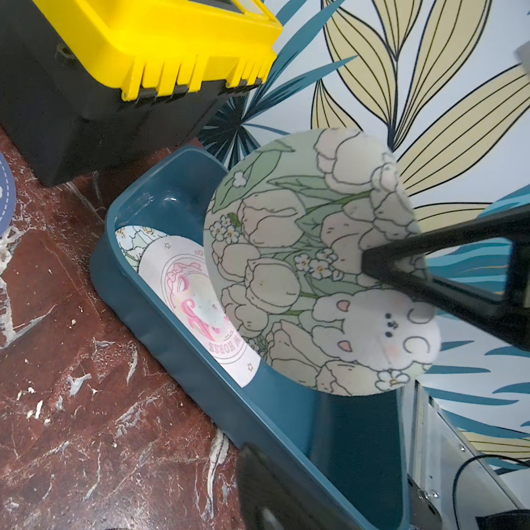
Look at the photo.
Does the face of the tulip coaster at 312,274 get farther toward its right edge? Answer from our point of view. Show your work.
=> Normal (right, down, forward): x=-0.29, y=0.21, z=-0.93
Result: No
